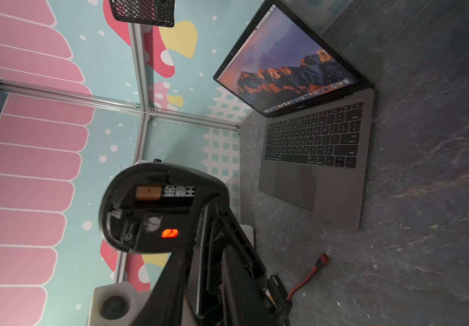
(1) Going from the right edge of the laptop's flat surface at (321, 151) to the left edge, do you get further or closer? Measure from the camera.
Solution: further
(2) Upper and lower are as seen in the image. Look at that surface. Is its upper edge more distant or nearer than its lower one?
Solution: more distant
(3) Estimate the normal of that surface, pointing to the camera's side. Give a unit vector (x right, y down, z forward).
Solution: (-0.93, -0.10, -0.36)
